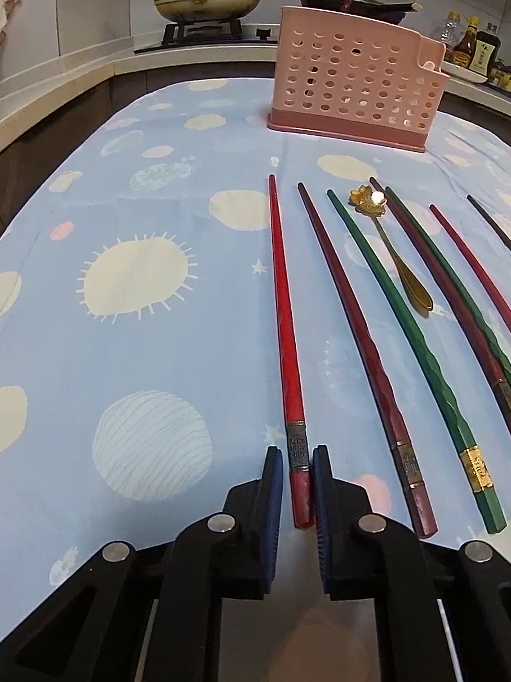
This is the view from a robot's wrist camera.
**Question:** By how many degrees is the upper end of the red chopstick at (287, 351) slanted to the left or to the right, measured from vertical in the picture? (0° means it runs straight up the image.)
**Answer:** left by 6 degrees

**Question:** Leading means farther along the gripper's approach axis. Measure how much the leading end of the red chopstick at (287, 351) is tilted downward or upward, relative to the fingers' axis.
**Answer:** up by 43 degrees

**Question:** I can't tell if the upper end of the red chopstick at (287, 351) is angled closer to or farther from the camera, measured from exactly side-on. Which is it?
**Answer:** farther

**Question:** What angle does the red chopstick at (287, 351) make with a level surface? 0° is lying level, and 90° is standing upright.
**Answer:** 0 degrees

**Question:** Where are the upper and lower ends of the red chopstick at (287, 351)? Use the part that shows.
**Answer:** (271, 175) and (306, 528)

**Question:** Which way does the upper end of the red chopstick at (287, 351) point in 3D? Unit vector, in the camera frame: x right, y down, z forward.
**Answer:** x=-0.03, y=-0.81, z=0.59

